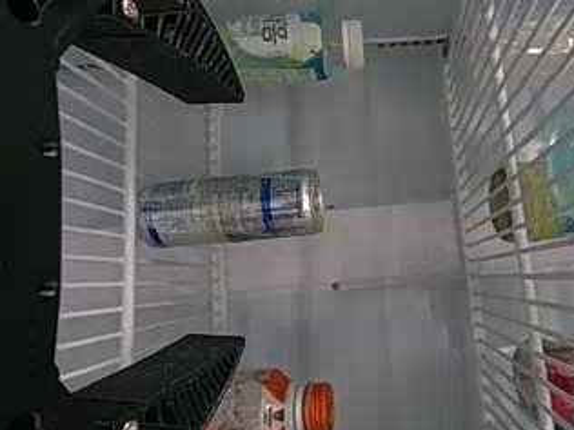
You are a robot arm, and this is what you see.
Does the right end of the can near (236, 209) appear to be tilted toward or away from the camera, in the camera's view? toward
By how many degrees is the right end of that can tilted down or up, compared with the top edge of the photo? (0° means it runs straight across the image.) up by 5°
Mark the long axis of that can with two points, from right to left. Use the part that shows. (322, 201) and (137, 219)
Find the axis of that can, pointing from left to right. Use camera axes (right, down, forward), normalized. [0.98, -0.10, -0.20]
